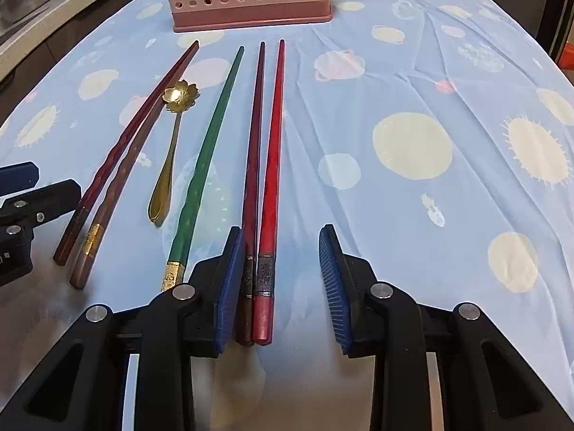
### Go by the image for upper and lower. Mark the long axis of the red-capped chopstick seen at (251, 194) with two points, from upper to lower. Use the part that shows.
(262, 42) and (246, 345)

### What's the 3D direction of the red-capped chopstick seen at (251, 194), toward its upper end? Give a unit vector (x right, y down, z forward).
[-0.02, -0.87, 0.50]

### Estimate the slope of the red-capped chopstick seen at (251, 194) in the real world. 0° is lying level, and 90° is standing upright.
1 degree.

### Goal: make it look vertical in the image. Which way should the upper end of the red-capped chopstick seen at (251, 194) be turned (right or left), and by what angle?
Turn it 3 degrees left.

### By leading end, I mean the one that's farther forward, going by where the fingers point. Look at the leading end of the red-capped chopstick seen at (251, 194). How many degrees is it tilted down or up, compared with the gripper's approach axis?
35 degrees up.

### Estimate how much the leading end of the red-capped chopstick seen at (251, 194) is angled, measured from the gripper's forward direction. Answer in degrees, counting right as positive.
-1

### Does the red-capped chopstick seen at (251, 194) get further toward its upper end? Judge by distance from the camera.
Yes.

